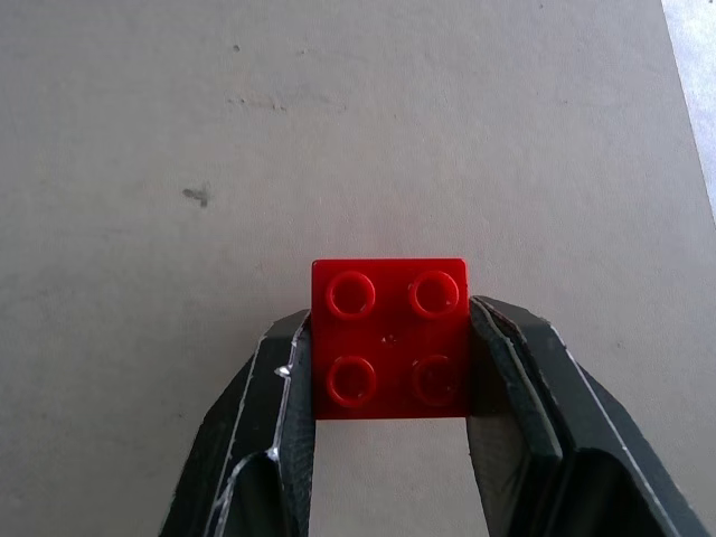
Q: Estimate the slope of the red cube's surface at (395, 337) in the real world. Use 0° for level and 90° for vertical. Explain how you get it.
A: Normal (right, down, forward): x=0.00, y=0.00, z=-1.00
Up: x=0.10, y=-0.23, z=-0.97
Result: 15 deg
